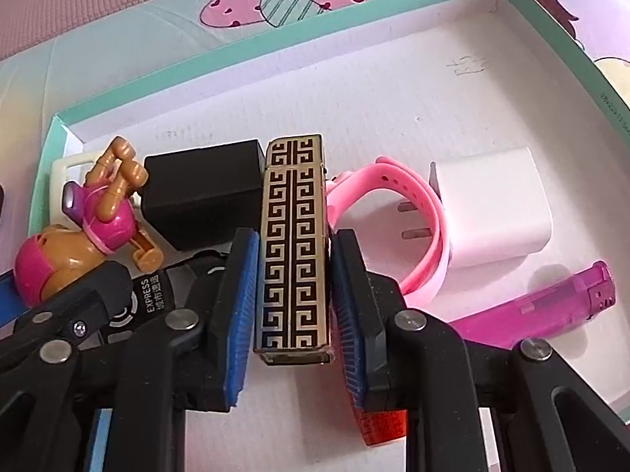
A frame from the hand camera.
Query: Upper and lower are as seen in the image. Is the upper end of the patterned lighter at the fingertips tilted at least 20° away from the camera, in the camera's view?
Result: Yes
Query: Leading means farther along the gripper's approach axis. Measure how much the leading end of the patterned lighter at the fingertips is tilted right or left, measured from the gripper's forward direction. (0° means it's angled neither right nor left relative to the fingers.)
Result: 1° right
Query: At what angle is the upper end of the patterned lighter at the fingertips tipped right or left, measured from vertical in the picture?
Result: 0°
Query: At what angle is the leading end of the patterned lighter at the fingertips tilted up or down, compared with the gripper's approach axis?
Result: 26° up
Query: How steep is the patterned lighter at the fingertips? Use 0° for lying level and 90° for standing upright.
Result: 12°
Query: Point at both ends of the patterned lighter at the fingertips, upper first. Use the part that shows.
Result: (294, 134) and (292, 365)
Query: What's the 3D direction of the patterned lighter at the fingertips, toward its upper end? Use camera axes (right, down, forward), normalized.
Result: (-0.03, -0.82, 0.57)
